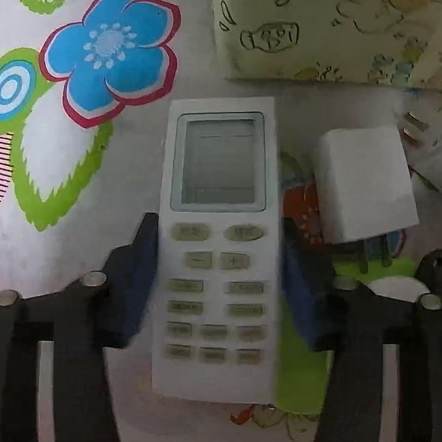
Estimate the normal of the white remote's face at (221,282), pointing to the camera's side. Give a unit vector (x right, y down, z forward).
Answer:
(-0.10, -0.15, -0.98)
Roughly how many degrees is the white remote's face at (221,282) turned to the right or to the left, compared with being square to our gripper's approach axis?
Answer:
9° left
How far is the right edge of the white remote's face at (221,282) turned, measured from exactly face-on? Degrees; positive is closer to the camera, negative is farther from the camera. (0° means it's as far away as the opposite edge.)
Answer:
6
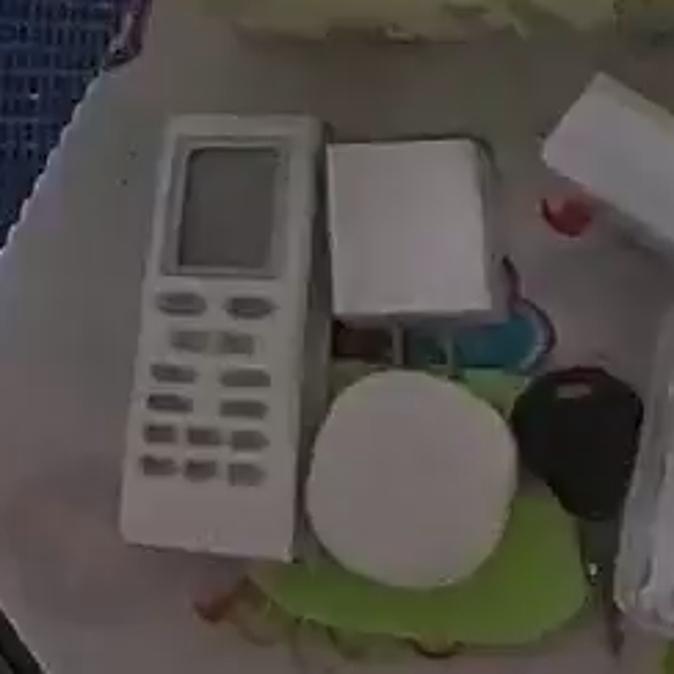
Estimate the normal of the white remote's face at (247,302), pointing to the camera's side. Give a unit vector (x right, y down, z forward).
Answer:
(-0.42, -0.28, -0.86)
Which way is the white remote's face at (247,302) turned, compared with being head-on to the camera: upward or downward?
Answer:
Up
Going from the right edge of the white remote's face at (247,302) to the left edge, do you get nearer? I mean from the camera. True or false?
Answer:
False
